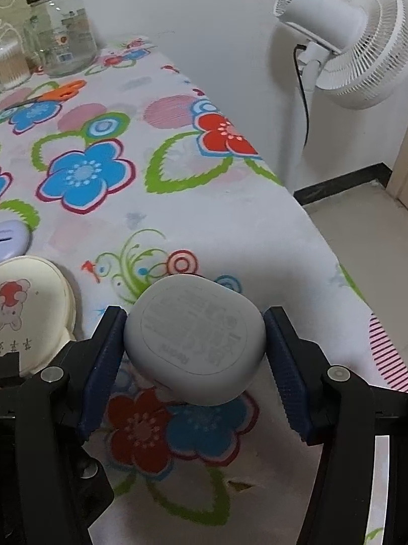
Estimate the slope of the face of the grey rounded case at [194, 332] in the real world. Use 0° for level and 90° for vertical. 3°
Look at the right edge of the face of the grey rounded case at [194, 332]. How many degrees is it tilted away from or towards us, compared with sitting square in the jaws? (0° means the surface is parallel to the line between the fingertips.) 4° towards
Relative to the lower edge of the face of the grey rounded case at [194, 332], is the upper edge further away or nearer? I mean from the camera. Further away
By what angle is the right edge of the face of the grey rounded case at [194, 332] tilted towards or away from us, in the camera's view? 4° towards
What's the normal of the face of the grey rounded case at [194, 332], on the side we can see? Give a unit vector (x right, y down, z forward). x=-0.04, y=-0.54, z=-0.84
